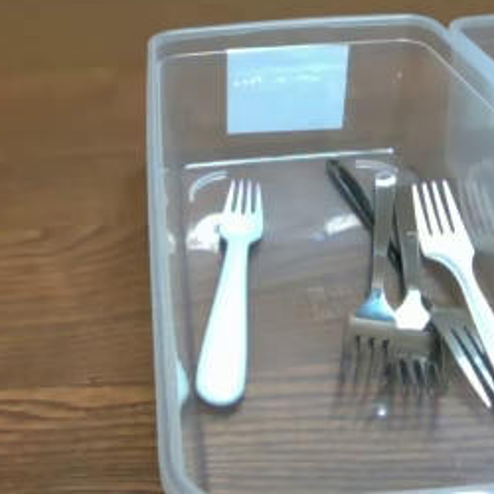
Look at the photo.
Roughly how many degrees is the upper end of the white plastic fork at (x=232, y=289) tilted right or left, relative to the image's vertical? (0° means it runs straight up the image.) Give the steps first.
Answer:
Ends: upper (x=247, y=181); lower (x=216, y=405)
Result: Right by 8°
